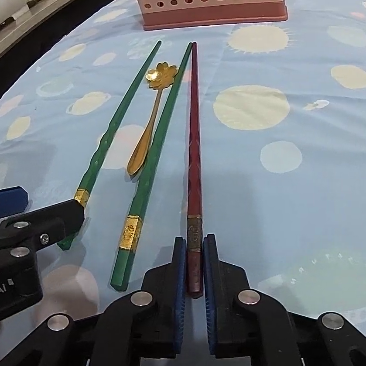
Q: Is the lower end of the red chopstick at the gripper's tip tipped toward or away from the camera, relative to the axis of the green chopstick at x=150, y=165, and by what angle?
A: Toward by 2°
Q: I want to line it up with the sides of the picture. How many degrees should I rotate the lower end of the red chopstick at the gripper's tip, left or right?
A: 0°
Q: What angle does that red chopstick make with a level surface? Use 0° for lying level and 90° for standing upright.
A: 1°
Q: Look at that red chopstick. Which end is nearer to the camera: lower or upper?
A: Lower
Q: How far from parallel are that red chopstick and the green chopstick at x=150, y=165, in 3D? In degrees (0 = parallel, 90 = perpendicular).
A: 8°
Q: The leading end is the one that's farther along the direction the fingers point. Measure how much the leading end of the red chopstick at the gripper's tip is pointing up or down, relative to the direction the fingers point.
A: Up by 38°
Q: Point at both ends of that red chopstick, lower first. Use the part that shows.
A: x=194, y=298 and x=194, y=42
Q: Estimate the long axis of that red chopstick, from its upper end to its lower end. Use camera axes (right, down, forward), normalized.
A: x=-0.02, y=0.80, z=-0.60
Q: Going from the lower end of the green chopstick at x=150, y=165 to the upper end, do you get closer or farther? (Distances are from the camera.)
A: Farther
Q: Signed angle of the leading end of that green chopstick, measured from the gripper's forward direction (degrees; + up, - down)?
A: 39
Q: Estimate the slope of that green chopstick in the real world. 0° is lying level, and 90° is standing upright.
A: 1°
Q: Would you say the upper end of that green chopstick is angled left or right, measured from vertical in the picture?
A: Right
